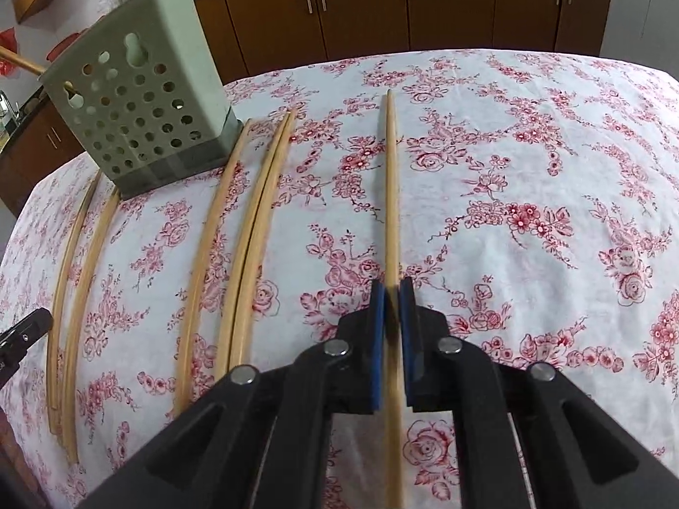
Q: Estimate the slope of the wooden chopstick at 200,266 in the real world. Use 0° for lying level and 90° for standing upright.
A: 1 degree
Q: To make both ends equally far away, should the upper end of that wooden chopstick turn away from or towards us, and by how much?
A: turn it 32 degrees towards us
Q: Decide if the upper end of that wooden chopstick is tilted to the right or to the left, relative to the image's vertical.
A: right
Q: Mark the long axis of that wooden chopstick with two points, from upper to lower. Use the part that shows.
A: 250,120 and 181,417
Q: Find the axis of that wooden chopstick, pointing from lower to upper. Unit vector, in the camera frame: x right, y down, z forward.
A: (0.00, -0.86, 0.51)
